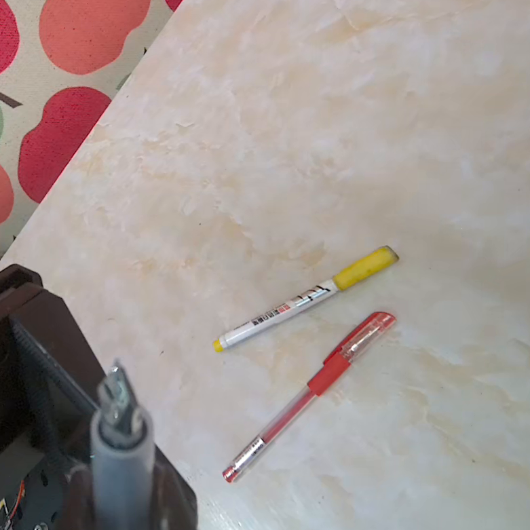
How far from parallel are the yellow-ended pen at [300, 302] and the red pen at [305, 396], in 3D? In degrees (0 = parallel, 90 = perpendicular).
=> 21 degrees
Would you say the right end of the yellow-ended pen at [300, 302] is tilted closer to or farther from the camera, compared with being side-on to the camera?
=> closer
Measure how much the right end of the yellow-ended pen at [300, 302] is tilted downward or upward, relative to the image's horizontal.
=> 28 degrees up
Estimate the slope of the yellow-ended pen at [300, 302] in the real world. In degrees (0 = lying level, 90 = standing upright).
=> 0 degrees
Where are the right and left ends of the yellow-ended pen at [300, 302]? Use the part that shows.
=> [396, 253] and [214, 347]
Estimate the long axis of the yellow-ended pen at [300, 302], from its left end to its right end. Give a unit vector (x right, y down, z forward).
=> (0.85, -0.49, -0.21)
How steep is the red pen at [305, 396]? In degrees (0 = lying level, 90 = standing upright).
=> 1 degree
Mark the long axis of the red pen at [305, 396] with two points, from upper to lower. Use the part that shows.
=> [387, 311] and [225, 479]
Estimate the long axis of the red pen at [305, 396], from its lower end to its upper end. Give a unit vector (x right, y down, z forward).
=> (0.67, -0.75, -0.04)
